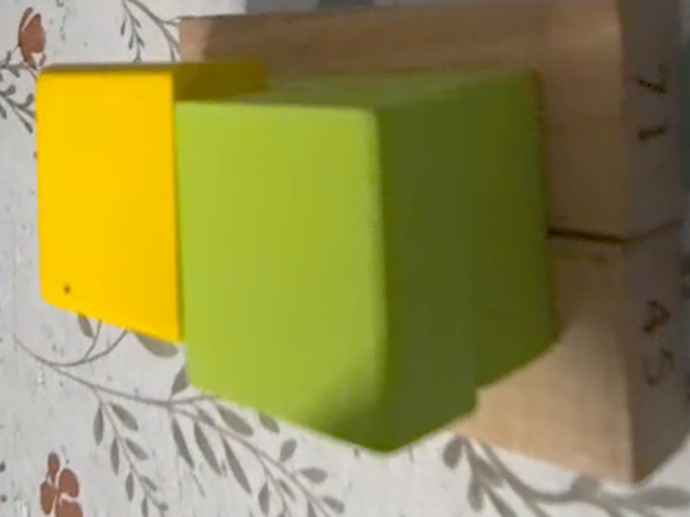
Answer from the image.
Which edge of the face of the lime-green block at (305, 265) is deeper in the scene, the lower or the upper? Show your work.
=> Normal (right, down, forward): (-0.66, 0.18, -0.73)
Result: The lower edge.
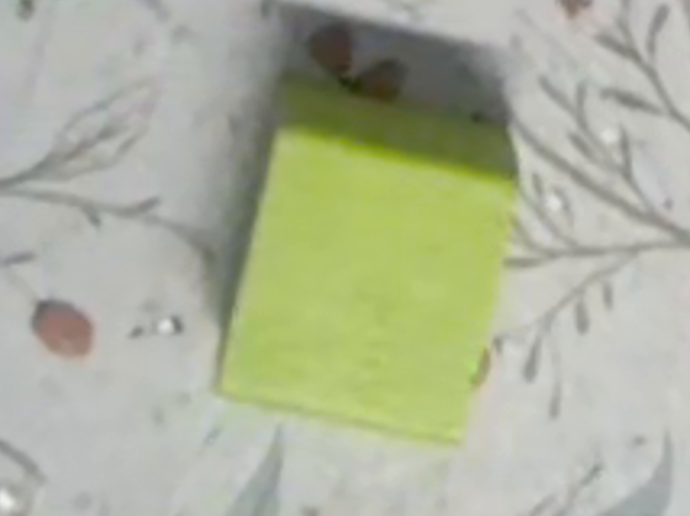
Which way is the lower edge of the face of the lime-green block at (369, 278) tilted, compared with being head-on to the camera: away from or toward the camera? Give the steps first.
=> Normal (right, down, forward): (0.02, 0.37, -0.93)
Result: Away from the camera.
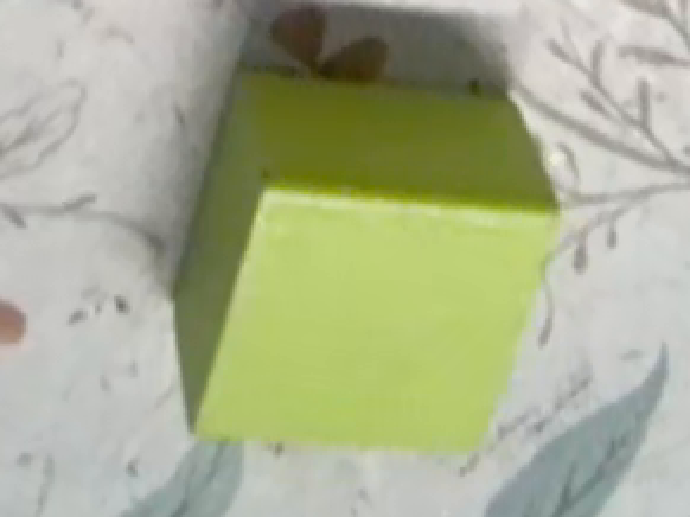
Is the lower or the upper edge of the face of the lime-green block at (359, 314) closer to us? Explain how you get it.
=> Normal (right, down, forward): (0.20, 0.68, -0.70)
Result: The upper edge.
